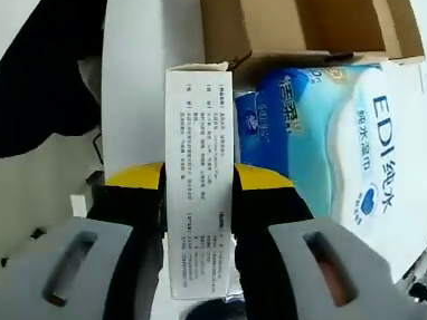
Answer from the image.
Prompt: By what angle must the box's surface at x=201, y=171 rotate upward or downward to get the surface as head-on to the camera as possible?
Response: Turn it 13 degrees up.

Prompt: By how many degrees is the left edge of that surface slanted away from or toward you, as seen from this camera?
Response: 5 degrees toward.

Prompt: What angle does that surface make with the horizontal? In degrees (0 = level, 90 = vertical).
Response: 9 degrees.

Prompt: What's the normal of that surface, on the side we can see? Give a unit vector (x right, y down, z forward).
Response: x=0.13, y=0.17, z=-0.98

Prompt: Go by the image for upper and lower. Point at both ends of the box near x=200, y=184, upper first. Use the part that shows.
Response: x=201, y=65 and x=197, y=298

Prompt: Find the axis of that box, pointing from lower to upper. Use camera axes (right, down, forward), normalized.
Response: x=0.00, y=-0.98, z=-0.18

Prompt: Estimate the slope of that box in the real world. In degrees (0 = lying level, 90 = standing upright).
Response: 2 degrees.

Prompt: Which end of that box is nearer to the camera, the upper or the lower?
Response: Upper.

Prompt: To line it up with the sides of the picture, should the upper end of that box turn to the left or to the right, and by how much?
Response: Turn it 1 degree left.

